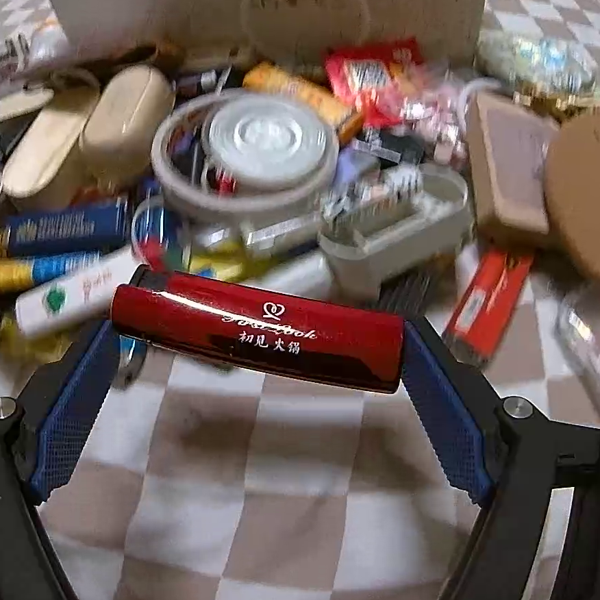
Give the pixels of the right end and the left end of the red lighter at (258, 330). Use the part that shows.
(404, 357) and (115, 293)
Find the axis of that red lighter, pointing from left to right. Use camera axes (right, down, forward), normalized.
(0.98, 0.20, -0.01)
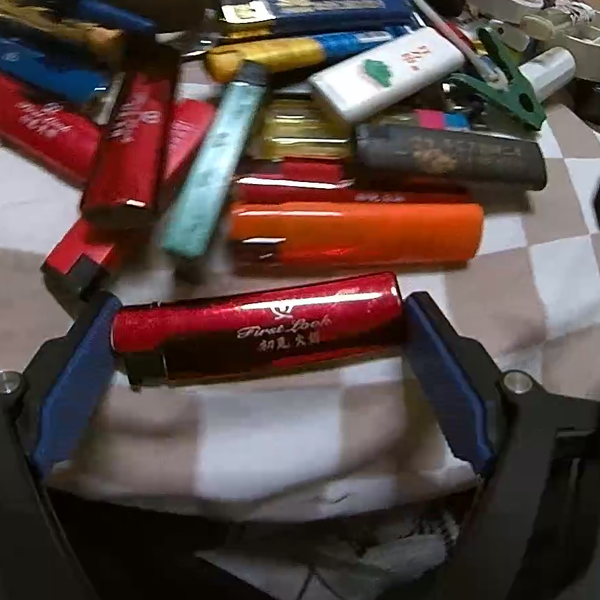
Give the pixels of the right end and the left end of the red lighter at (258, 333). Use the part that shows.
(401, 303) and (113, 352)
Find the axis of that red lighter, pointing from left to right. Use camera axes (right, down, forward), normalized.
(0.97, -0.18, 0.13)
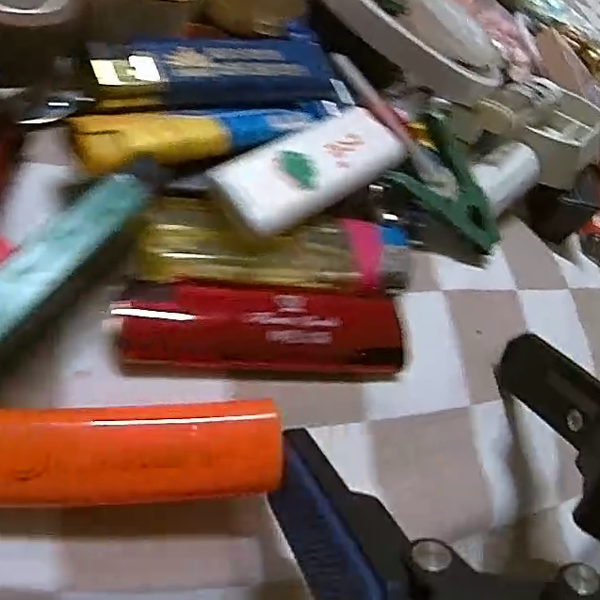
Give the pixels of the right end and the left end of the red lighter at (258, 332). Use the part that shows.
(405, 345) and (110, 317)
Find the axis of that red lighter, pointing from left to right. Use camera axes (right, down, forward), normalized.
(0.89, 0.10, 0.44)
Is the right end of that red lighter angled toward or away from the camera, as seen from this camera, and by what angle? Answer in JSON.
{"direction": "away", "degrees": 24}
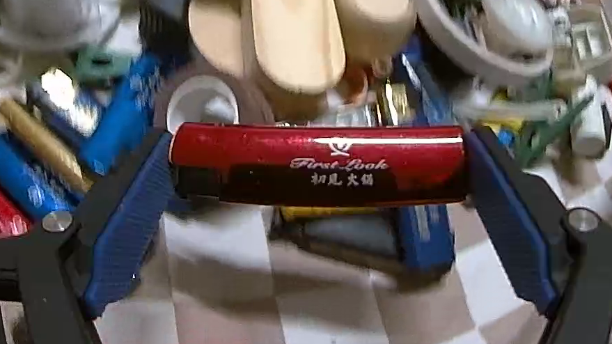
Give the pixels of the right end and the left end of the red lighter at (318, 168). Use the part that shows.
(467, 163) and (169, 160)
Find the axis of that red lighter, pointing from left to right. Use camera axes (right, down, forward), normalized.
(1.00, 0.01, -0.07)
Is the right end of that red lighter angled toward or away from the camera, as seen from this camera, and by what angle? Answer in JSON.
{"direction": "toward", "degrees": 2}
